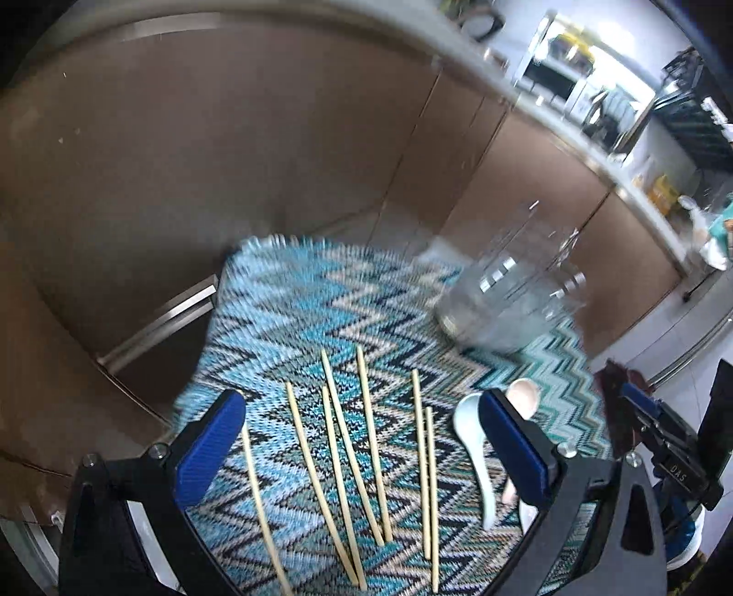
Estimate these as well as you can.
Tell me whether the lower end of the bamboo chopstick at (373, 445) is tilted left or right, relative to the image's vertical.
Right

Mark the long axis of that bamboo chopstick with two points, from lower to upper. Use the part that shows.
(389, 542) and (358, 345)

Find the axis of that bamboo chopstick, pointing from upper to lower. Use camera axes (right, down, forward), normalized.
[0.14, 0.80, -0.58]

